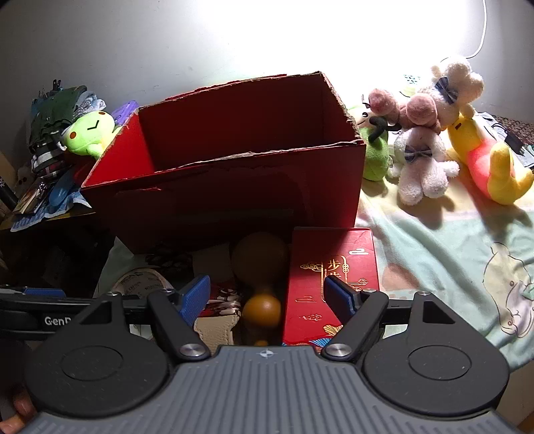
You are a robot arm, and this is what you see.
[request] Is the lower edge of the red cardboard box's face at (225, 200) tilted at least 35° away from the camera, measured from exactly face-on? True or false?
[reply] True
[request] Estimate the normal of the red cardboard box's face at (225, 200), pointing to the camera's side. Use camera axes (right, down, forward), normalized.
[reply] x=0.01, y=0.74, z=-0.67
